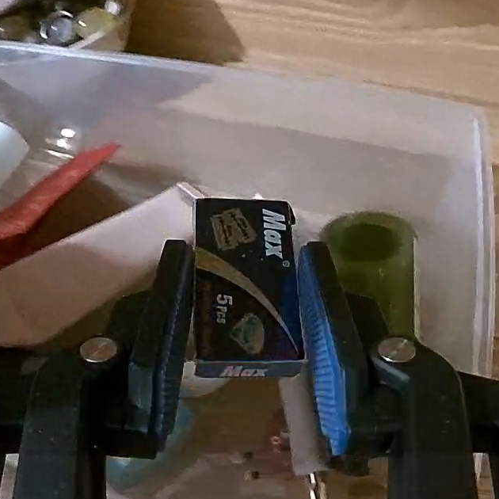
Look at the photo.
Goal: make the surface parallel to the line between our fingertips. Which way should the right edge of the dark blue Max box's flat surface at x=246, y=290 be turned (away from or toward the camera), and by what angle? turn it toward the camera by 5°
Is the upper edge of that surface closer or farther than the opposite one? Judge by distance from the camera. farther
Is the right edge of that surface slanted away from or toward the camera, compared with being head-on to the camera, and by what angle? away from the camera by 6°
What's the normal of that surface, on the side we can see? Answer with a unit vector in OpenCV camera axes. x=0.10, y=-0.50, z=-0.86
